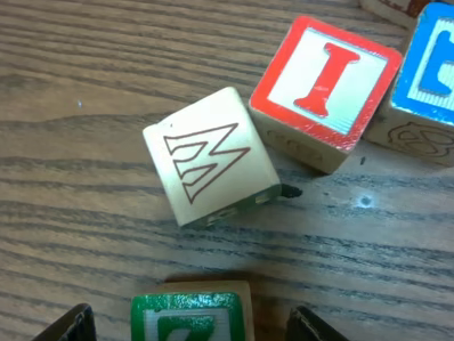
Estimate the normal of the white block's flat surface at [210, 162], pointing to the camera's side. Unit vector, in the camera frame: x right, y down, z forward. [-0.12, -0.17, -0.98]
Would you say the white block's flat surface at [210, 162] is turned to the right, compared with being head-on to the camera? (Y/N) N
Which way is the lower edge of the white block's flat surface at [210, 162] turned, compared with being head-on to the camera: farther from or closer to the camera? Closer.
